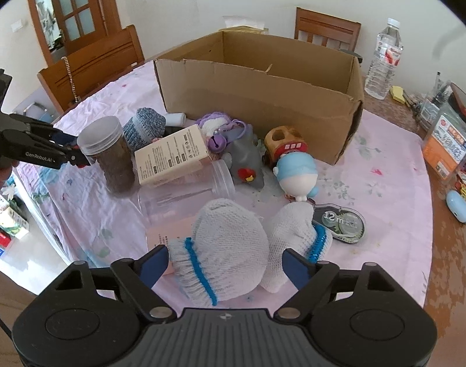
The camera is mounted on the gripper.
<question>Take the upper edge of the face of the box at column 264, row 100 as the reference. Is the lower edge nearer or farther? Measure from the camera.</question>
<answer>farther</answer>
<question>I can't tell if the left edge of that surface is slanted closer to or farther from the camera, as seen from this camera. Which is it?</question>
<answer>farther</answer>
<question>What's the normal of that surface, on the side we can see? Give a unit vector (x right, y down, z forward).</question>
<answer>x=-0.47, y=0.72, z=-0.51</answer>
